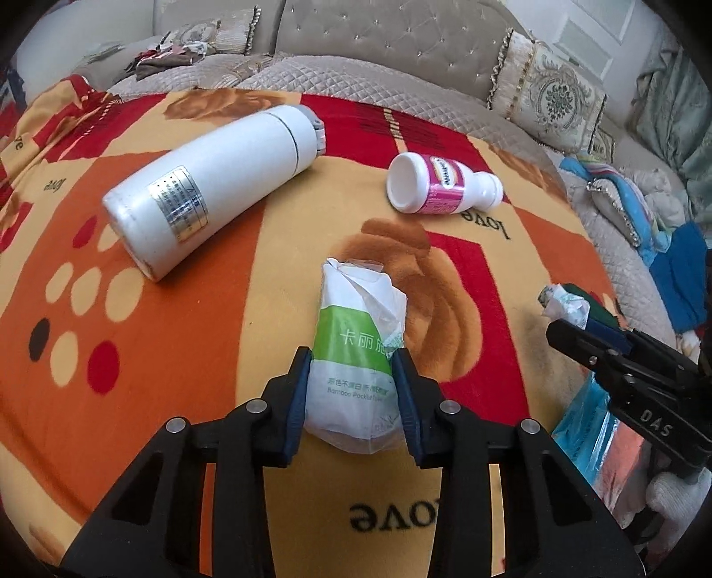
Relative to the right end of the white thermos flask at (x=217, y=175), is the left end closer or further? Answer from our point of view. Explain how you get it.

Ends: left (x=124, y=246); right (x=321, y=121)
Axis, right to left (right, down, forward): [-0.50, 0.67, -0.55]
Result: closer

